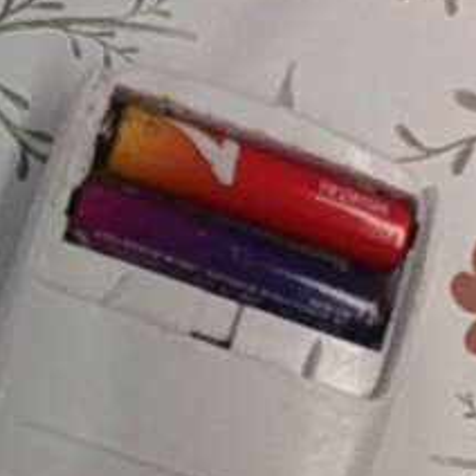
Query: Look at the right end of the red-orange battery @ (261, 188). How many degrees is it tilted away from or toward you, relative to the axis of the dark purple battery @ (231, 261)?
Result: Toward by 2 degrees
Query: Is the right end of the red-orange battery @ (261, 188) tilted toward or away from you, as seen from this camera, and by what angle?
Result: Away by 11 degrees
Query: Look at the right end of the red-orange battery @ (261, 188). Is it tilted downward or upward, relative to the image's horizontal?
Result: Down
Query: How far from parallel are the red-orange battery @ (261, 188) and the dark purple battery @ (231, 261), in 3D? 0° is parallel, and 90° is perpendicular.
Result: 2 degrees
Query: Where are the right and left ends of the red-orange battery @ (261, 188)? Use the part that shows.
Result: (409, 246) and (111, 134)
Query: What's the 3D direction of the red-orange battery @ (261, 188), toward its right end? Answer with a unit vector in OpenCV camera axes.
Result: x=0.93, y=0.33, z=0.17
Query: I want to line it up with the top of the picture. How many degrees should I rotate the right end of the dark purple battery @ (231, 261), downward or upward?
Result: Turn it up by 20 degrees
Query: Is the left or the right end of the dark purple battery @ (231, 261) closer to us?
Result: Left
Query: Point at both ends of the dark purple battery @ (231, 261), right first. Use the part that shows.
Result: (387, 320) and (74, 204)
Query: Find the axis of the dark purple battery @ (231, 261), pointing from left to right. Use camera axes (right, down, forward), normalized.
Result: x=0.92, y=0.34, z=0.20
